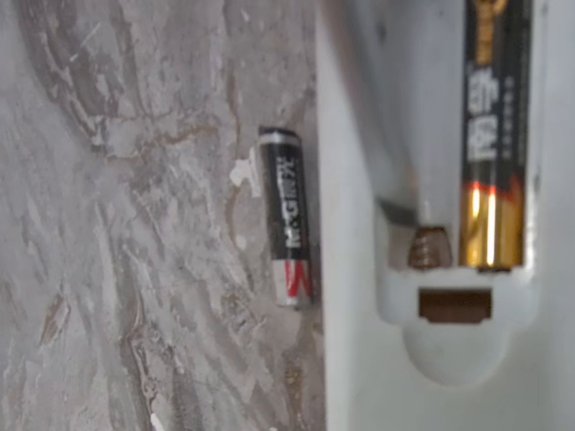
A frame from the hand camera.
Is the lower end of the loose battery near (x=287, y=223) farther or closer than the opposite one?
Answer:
closer
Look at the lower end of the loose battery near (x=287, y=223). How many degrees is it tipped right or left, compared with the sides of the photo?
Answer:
right by 6 deg
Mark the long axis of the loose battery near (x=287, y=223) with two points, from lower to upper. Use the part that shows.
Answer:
(x=296, y=308) and (x=278, y=127)
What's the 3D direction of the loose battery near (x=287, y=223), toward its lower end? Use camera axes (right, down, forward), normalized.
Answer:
x=0.04, y=0.99, z=-0.16
